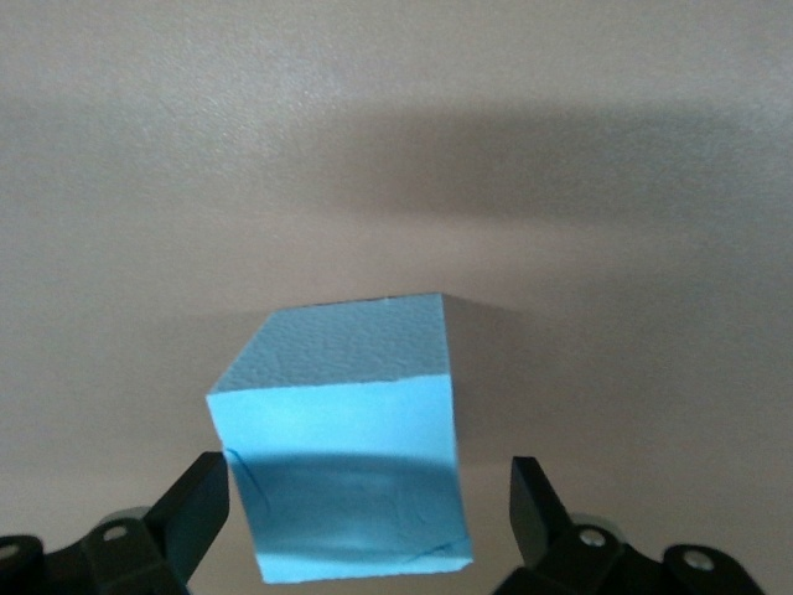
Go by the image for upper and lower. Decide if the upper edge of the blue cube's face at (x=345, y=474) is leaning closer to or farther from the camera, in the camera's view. closer to the camera
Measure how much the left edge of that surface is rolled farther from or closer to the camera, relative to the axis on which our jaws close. farther from the camera by 2°
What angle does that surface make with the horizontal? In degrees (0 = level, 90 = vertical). 2°
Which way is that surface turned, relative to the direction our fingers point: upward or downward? downward
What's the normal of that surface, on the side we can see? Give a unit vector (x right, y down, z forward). [-0.04, 0.27, -0.96]
